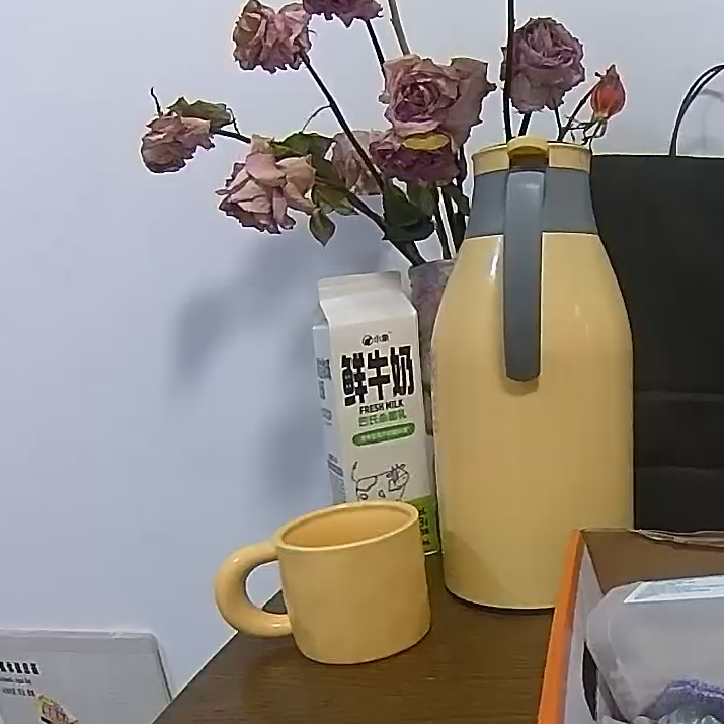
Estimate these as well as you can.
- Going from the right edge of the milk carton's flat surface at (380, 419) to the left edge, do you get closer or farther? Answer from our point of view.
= Closer
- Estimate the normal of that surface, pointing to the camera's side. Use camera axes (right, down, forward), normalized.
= [0.18, 0.03, -0.98]
